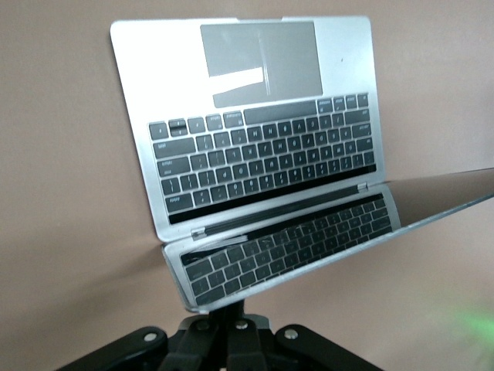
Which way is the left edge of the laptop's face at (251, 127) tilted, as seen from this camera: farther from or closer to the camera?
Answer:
Closer.
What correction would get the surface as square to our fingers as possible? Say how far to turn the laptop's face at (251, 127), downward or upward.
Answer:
Turn it 2 degrees up.
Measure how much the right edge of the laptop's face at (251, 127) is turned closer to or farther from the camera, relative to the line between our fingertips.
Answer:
21 degrees farther.
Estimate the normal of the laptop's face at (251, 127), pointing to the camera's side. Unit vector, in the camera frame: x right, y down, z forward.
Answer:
(0.36, 0.09, -0.93)
